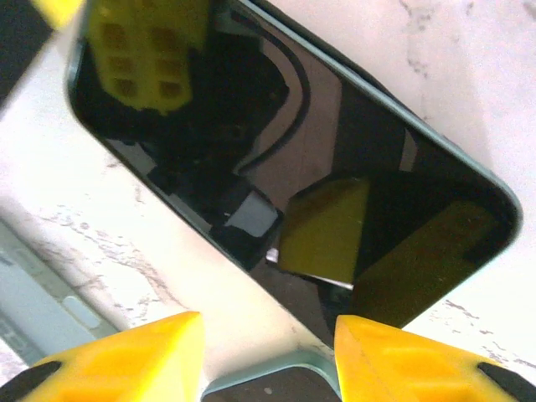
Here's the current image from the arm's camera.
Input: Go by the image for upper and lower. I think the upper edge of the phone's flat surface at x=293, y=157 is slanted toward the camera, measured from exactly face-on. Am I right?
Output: Yes
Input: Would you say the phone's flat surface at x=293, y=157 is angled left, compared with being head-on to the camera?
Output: Yes
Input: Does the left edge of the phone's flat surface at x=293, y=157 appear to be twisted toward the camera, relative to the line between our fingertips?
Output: No
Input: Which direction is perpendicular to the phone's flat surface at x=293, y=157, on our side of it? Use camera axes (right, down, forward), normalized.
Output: x=-0.38, y=0.26, z=-0.89
